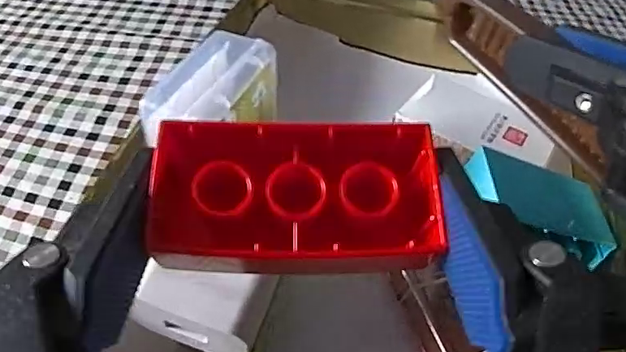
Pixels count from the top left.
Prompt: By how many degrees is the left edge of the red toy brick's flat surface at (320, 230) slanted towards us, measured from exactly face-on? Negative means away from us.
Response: 7

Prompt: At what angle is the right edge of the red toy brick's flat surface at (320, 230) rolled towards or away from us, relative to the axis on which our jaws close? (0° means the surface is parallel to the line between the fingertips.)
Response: away from us by 3°

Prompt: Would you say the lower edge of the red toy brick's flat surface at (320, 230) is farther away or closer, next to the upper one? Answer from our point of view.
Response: closer

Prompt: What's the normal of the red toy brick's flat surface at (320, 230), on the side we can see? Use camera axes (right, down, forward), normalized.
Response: [0.11, -0.28, -0.95]

